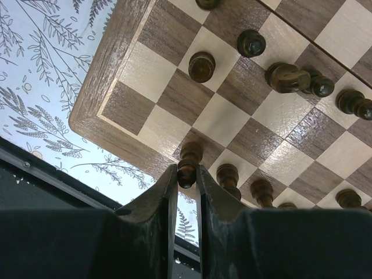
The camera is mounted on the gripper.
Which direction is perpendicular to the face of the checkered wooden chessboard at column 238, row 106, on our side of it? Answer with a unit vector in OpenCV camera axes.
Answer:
x=-0.09, y=0.41, z=-0.91
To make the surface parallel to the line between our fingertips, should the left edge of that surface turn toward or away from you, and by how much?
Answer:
Turn it toward me by 5 degrees.
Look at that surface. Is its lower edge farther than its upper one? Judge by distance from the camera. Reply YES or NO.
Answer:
YES
